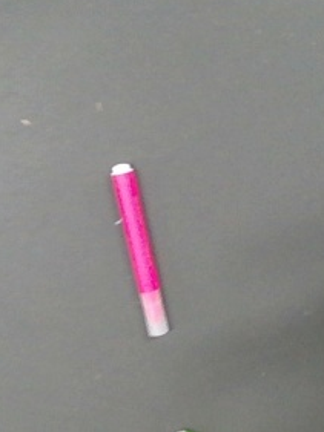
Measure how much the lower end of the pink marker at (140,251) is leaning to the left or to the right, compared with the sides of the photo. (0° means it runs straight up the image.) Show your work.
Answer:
Ends: lower (158,336); upper (121,164)
Result: Right by 12 degrees.
